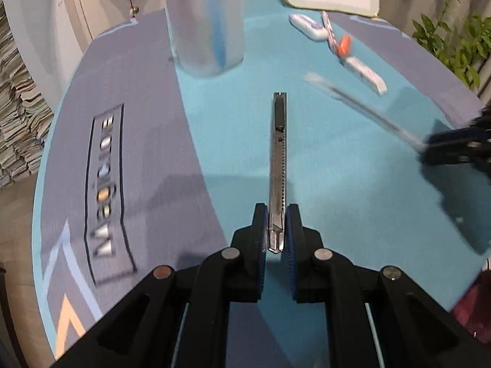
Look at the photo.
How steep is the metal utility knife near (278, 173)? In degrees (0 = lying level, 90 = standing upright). 2 degrees.
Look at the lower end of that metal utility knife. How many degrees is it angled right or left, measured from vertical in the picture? Left by 1 degree.
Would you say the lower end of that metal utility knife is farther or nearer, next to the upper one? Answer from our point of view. Nearer.
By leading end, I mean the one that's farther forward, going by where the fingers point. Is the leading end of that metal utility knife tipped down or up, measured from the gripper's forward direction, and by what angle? Up by 43 degrees.
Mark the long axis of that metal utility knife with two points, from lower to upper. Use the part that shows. (276, 253) and (279, 92)
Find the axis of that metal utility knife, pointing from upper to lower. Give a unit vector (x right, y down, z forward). (-0.08, 0.91, -0.41)
